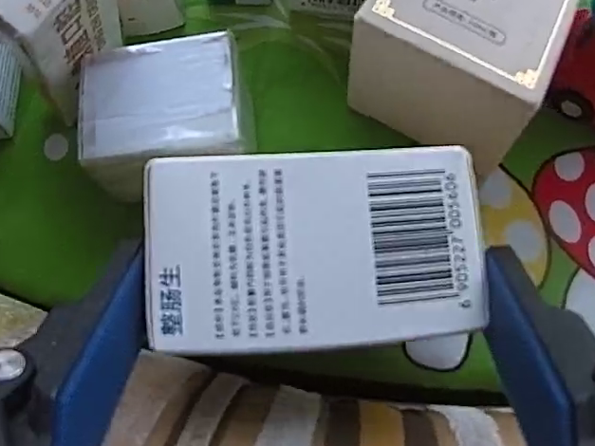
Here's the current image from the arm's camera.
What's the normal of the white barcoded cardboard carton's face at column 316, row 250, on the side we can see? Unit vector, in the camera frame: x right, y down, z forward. (0.01, -0.21, -0.98)
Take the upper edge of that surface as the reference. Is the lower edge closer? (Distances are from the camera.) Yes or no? yes
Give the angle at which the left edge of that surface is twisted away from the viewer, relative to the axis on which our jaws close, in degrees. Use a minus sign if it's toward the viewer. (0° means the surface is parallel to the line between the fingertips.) -3
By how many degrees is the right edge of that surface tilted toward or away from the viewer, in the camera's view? away from the viewer by 3°
